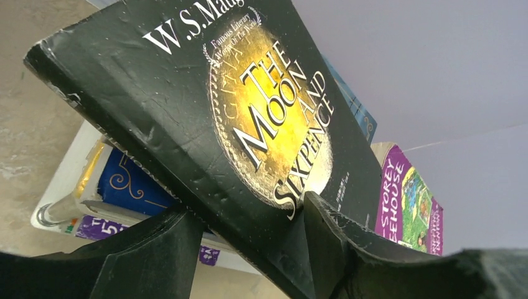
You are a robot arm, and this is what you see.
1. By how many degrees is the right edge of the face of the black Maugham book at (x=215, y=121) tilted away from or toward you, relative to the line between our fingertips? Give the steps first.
Normal (right, down, forward): (0.72, -0.19, -0.67)
Line between the fingertips: (1.00, 0.01, -0.01)
Result: 46° away from me
